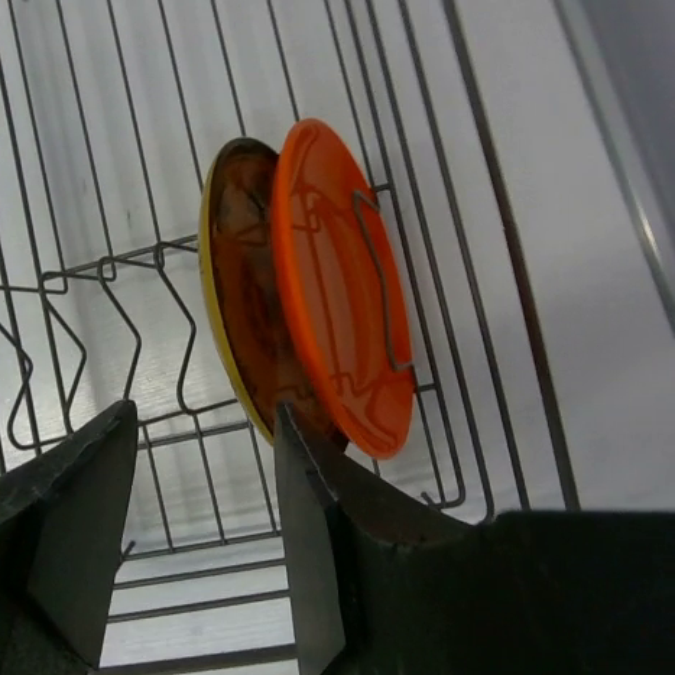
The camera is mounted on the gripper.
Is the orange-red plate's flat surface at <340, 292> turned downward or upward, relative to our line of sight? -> up
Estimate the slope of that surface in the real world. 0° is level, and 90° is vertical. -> 67°
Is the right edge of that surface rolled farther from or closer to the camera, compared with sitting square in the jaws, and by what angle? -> 55° farther
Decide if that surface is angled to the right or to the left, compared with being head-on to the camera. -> right
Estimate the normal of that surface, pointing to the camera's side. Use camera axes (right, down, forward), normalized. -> [0.91, -0.21, -0.37]
